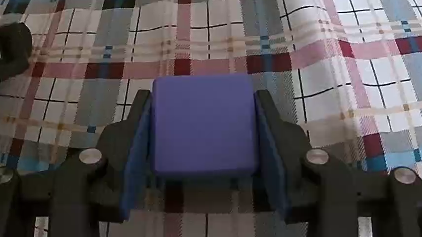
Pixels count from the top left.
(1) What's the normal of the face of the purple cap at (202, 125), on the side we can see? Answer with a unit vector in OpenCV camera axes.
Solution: (0.02, -0.25, -0.97)
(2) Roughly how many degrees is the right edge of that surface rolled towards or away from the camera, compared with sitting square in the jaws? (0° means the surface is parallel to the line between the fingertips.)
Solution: 1 degree towards.
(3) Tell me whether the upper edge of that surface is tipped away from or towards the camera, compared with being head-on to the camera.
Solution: Away.
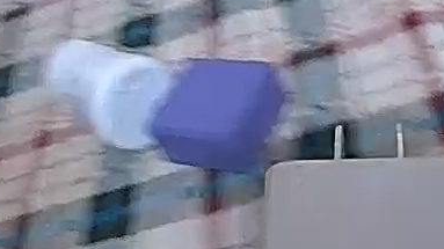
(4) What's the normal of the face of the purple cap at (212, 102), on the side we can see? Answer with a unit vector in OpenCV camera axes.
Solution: (-0.36, -0.66, -0.66)
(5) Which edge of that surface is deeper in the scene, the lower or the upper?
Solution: Upper.
